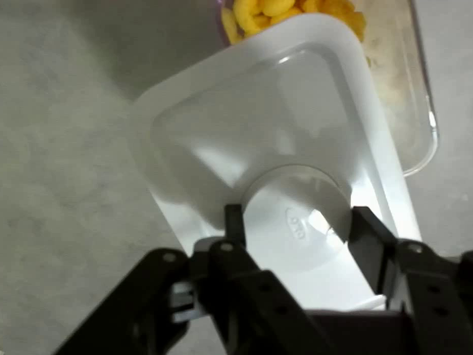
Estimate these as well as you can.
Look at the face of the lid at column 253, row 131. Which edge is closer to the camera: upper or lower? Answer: Upper.
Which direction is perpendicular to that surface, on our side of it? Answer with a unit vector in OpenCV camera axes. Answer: [-0.01, 0.37, -0.93]
